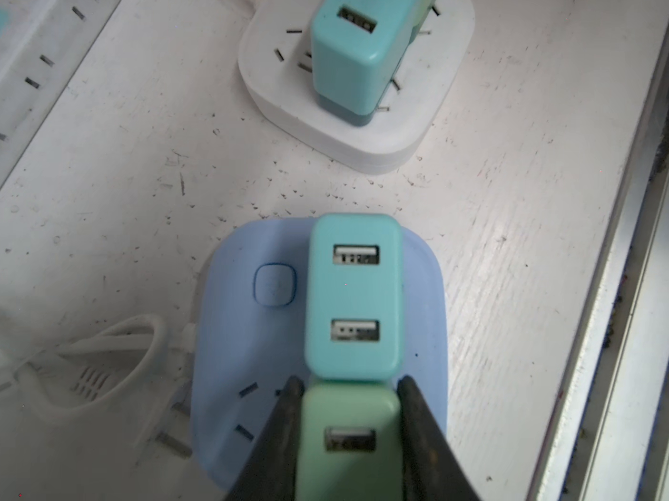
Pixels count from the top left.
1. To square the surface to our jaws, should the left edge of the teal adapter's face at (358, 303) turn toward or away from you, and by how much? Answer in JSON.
{"turn": "toward", "degrees": 2}
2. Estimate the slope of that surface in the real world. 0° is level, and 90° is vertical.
3 degrees
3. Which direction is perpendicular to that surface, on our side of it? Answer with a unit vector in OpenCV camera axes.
[-0.06, -0.14, -0.99]
